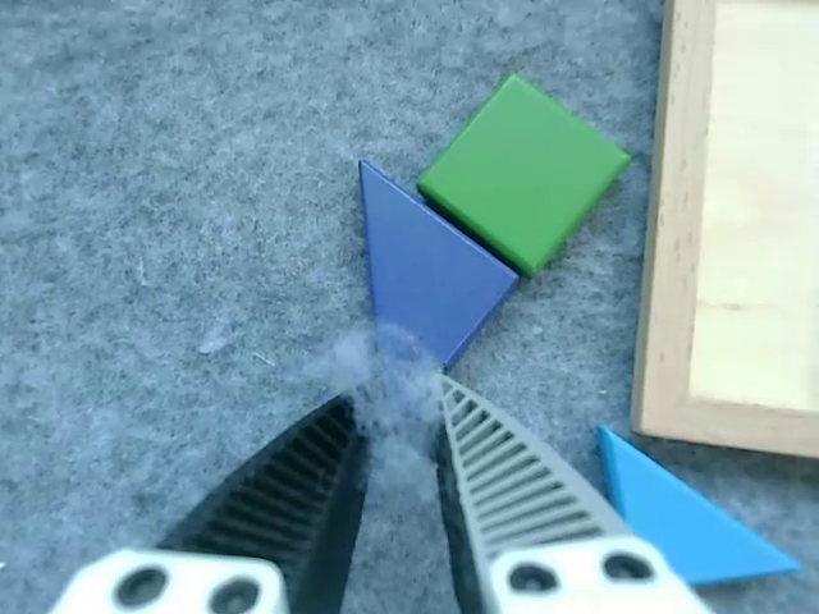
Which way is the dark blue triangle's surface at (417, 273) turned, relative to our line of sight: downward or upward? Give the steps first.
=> Normal (right, down, forward): (-0.03, -0.14, -0.99)
Result: Up
